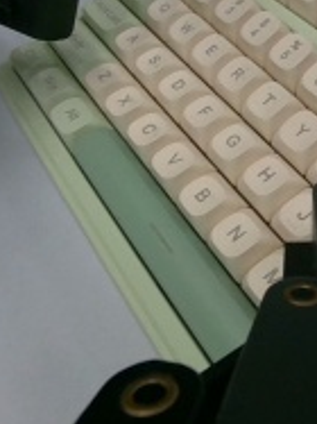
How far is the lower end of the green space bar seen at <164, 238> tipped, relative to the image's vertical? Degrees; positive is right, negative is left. 35
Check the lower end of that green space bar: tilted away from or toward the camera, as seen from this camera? Toward the camera
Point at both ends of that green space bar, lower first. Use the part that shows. <240, 345> and <86, 127>
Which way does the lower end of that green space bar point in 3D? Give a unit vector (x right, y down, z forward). x=0.45, y=0.65, z=-0.61
